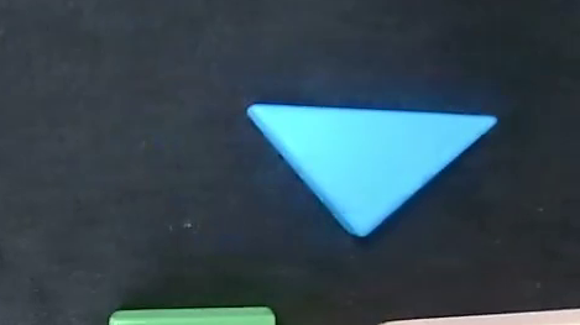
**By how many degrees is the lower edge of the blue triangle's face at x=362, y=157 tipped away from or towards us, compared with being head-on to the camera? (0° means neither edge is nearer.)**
0°

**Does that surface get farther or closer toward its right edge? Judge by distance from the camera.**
farther

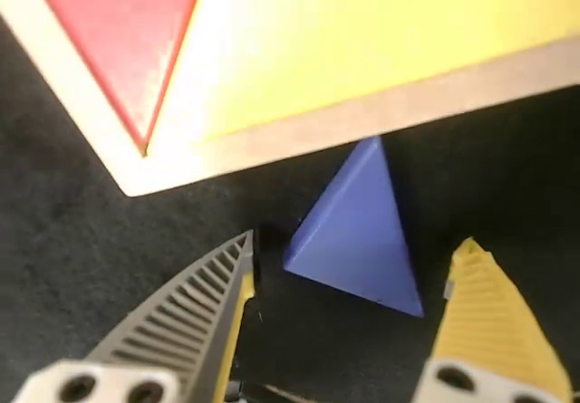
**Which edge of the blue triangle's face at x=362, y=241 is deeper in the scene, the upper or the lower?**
lower

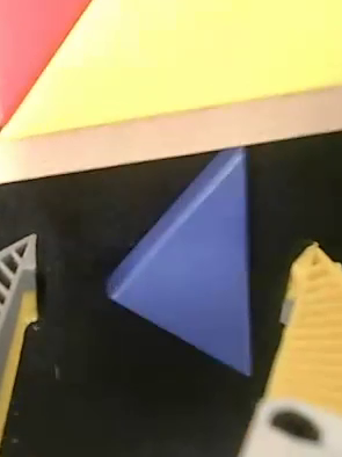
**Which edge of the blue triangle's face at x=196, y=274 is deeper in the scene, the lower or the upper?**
lower

